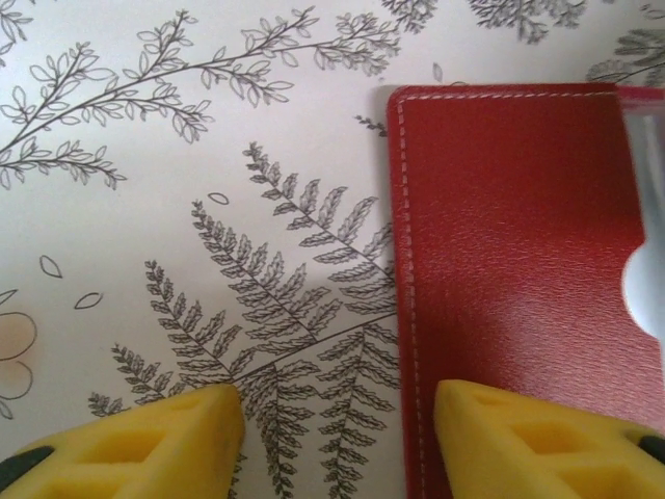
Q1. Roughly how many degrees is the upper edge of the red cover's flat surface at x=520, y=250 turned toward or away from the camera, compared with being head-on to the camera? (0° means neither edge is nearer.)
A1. 6° away from the camera.

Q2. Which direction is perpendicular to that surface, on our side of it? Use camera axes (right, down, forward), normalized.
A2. (0.01, -0.10, -1.00)

